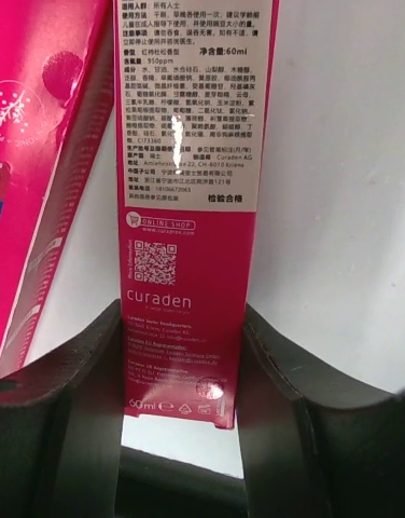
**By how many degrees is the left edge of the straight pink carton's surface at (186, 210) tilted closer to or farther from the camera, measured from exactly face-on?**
farther from the camera by 6°

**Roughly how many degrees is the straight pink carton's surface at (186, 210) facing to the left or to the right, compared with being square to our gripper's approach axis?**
to the left by 7°

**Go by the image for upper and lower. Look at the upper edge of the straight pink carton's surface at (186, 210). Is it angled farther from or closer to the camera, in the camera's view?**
closer to the camera

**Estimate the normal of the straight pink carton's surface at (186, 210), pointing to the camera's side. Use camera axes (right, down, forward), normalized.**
[-0.07, 0.34, -0.94]

